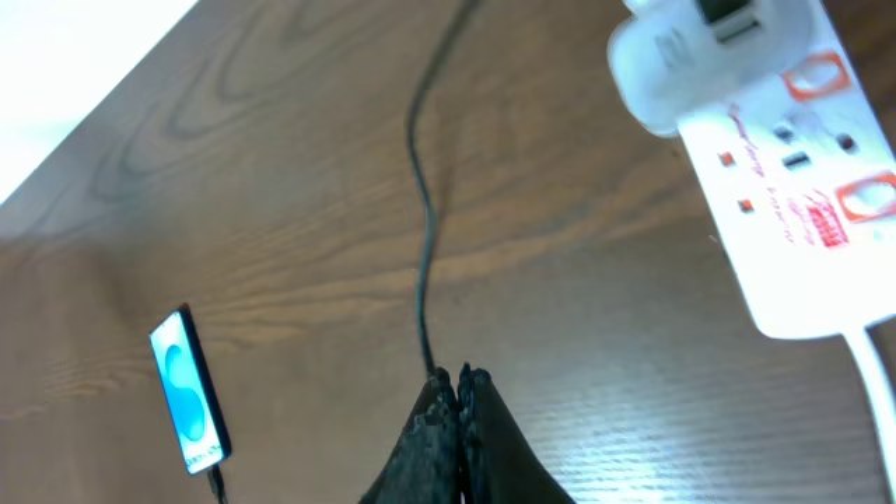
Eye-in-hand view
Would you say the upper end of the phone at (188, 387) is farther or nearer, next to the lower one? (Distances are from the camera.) Farther.
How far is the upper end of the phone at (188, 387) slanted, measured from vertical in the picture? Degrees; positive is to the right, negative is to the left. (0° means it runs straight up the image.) -16
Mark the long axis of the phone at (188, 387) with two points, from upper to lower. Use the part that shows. (166, 310) and (211, 466)
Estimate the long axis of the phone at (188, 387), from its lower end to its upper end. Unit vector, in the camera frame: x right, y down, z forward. [-0.40, -0.89, 0.22]
